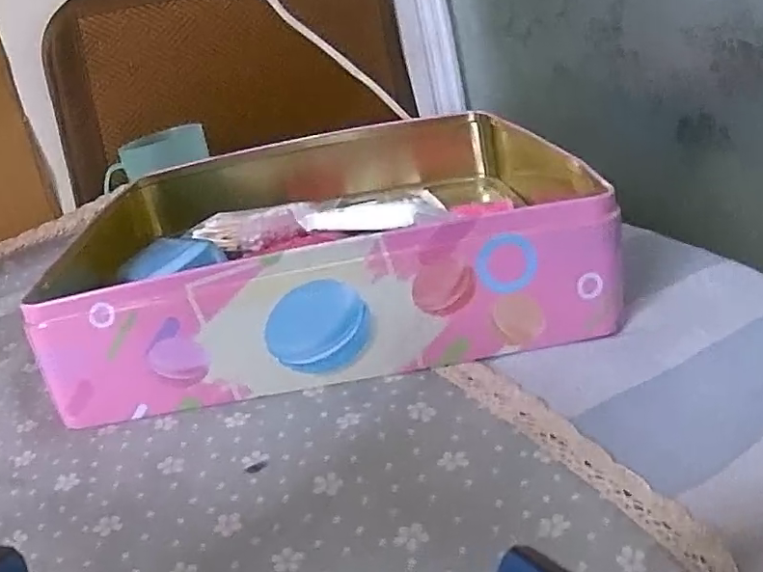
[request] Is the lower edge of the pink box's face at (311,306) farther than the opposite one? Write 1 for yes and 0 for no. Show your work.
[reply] Normal (right, down, forward): (0.08, 0.34, -0.94)
Result: 1
